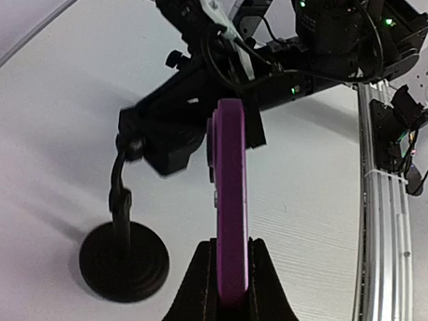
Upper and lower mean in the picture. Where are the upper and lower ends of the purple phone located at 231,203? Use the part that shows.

228,99 and 234,307

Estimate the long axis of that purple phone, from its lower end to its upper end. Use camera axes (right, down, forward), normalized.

(0.00, -0.94, 0.34)

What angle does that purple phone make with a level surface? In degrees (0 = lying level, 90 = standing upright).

10°

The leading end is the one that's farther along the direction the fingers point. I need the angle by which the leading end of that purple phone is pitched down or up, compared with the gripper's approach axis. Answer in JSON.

{"direction": "up", "degrees": 32}

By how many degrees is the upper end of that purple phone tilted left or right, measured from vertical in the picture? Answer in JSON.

{"direction": "left", "degrees": 2}

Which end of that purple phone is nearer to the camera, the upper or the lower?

Lower

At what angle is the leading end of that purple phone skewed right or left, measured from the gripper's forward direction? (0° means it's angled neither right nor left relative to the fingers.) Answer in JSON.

{"direction": "left", "degrees": 2}

